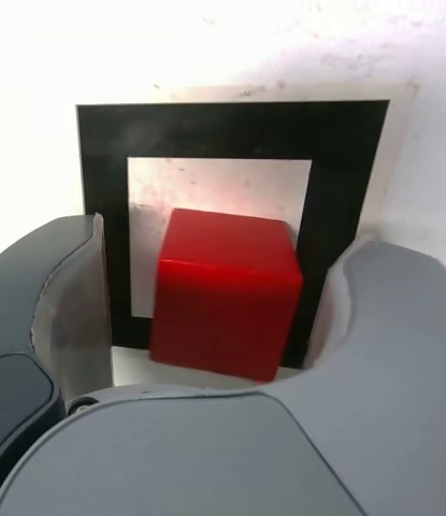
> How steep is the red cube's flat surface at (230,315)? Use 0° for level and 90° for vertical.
2°
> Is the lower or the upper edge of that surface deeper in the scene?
lower
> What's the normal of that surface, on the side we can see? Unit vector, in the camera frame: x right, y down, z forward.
(-0.03, 0.45, -0.89)
